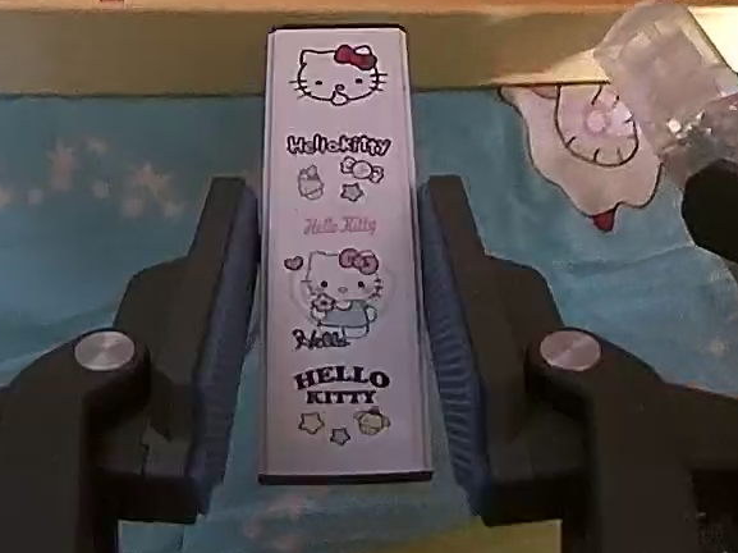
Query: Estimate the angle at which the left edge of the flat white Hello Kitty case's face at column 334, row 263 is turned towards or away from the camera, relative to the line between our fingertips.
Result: 3 degrees towards.
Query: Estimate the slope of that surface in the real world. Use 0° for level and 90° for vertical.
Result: 11 degrees.
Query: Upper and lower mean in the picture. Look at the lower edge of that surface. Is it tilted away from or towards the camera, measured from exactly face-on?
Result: Towards.
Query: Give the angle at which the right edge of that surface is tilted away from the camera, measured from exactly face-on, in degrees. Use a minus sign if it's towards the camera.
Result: 3
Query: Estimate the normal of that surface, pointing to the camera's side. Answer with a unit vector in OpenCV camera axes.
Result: [0.09, -0.25, -0.96]
